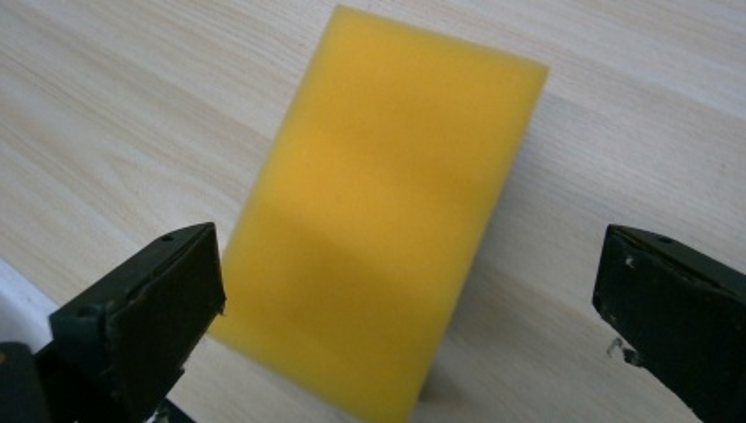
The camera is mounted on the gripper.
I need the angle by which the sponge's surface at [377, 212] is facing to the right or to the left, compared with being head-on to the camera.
Left by 11 degrees.
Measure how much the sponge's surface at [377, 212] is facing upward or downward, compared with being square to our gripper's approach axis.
Up by 25 degrees.
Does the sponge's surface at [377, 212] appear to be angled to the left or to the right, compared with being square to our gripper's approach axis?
Left.
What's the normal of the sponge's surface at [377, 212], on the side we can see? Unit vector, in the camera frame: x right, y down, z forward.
x=-0.21, y=-0.12, z=-0.97
